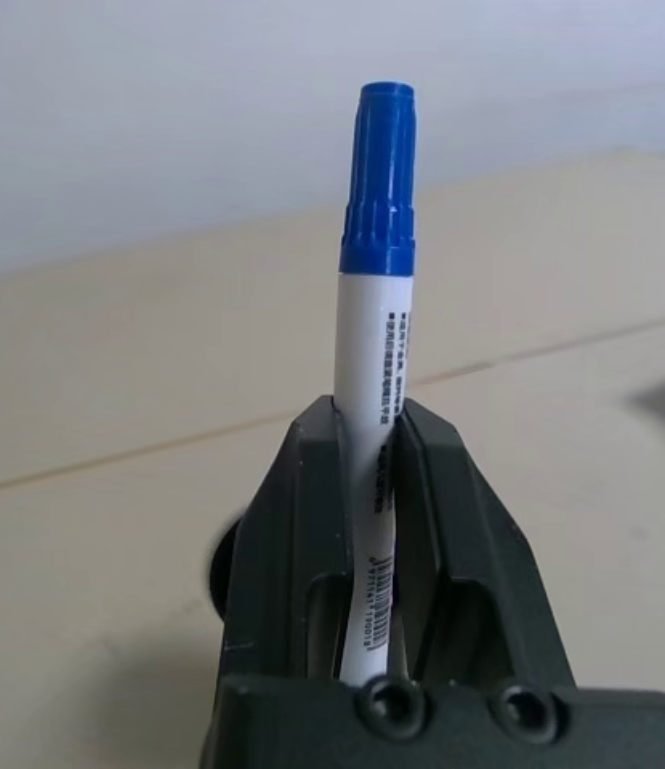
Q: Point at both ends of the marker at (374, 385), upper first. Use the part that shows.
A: (376, 83) and (372, 686)
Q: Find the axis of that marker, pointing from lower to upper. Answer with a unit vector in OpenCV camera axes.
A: [0.00, -0.99, -0.14]
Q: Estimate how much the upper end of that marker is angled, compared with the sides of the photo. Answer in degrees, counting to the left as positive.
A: 0
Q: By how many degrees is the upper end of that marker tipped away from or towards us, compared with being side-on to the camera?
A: Towards us by 10°.
